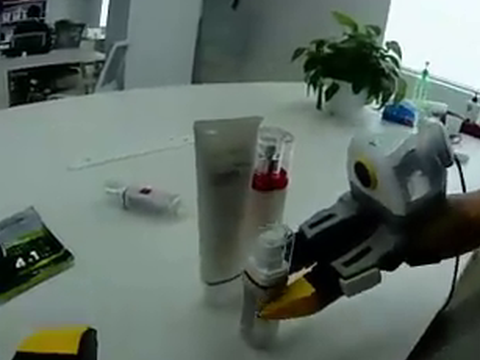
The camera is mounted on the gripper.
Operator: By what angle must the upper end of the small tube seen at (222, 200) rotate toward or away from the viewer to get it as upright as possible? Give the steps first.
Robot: Ends: upper (227, 115); lower (221, 284)
Axis, lower to upper (right, down, forward): (0.06, -0.91, -0.40)
Up: (0.09, -0.89, -0.44)
Result: Turn it toward the viewer by 3 degrees.
